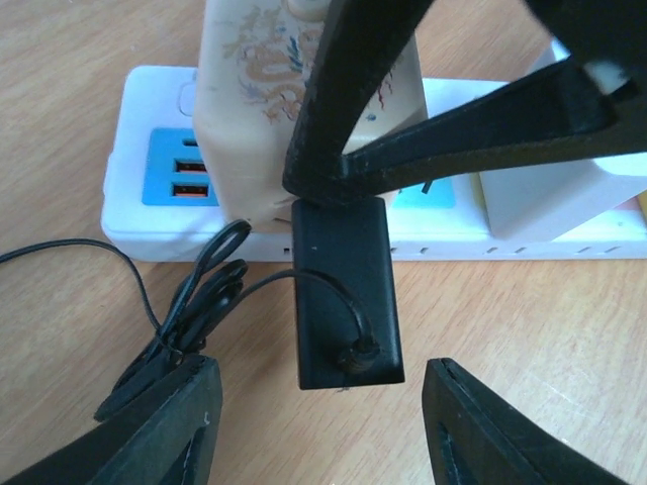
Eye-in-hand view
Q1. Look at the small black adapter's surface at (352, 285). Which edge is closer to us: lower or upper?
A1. the lower edge

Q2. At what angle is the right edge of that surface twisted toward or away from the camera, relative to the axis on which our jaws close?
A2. away from the camera by 4 degrees

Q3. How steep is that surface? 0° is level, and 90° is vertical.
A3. 6 degrees

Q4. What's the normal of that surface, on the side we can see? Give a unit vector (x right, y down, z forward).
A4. [0.06, -0.27, -0.96]

